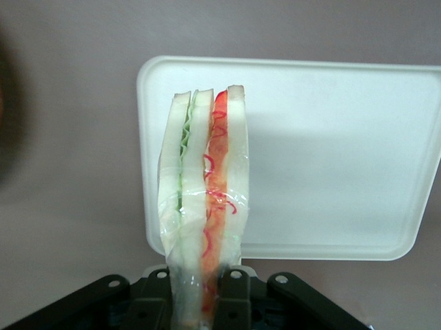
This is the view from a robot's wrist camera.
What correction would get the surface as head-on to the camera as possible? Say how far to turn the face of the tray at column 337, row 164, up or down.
Turn it 19 degrees up.
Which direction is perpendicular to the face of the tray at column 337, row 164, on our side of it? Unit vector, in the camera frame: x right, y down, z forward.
(0.00, 0.30, -0.95)
